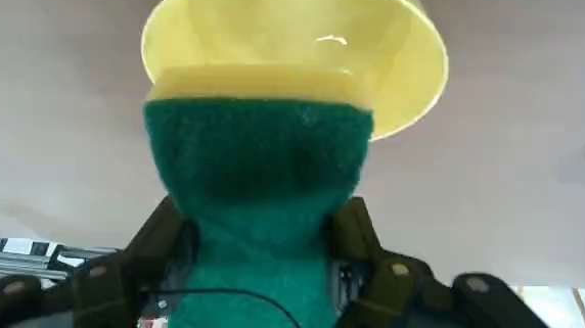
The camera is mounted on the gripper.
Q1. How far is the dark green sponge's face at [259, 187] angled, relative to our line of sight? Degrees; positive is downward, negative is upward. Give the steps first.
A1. Normal (right, down, forward): (0.04, 0.53, -0.85)
Result: 35

